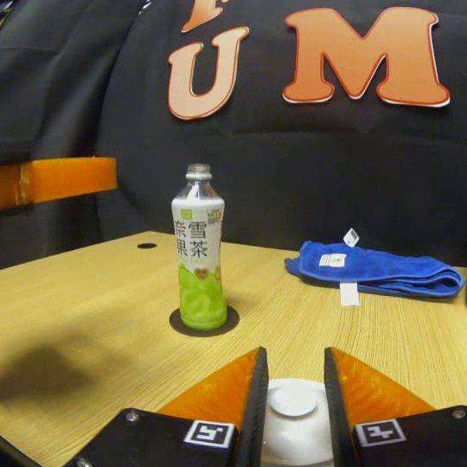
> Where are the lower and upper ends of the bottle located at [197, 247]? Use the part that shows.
[206, 330] and [196, 163]
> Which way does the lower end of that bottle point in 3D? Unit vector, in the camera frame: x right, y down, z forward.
x=0.01, y=0.97, z=0.26
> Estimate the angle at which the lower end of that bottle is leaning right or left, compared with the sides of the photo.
right by 3 deg
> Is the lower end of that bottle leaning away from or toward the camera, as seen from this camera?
away
